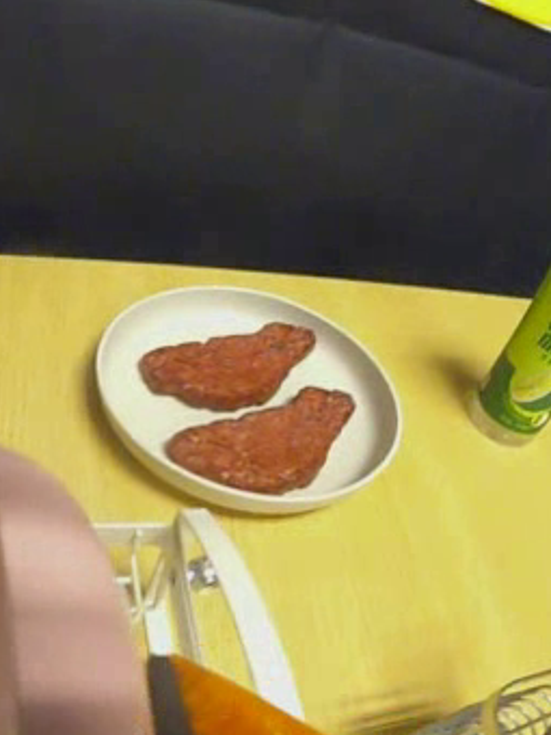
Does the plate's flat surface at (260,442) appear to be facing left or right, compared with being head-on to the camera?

Right.

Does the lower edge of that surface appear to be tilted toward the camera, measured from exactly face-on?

Yes.

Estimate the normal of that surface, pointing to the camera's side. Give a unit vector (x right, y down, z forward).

(0.28, -0.69, -0.67)

